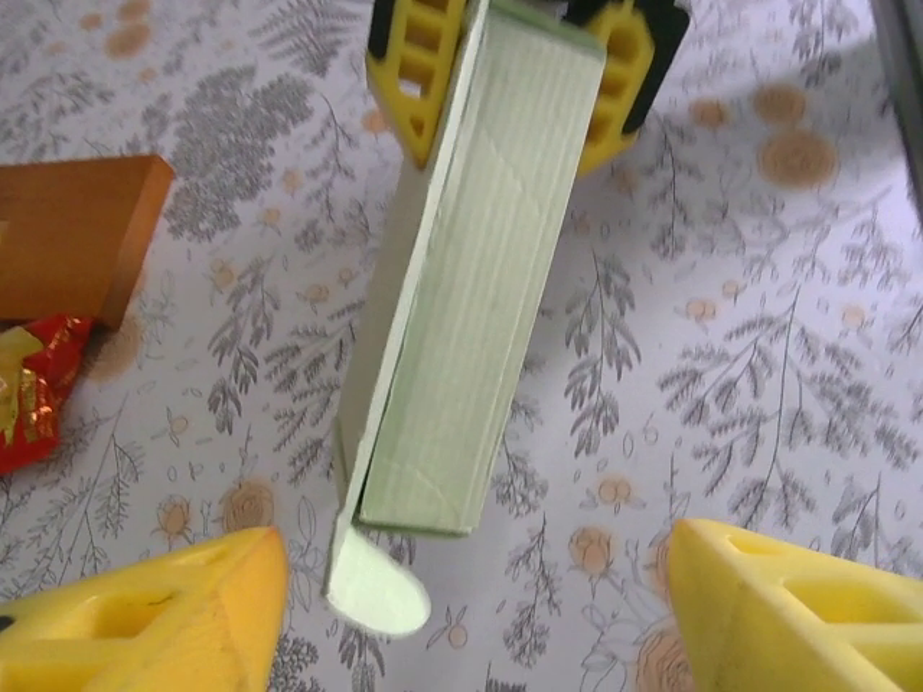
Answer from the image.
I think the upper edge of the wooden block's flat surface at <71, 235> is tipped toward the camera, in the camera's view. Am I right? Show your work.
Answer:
Normal (right, down, forward): [-0.17, -0.41, -0.90]
Result: no
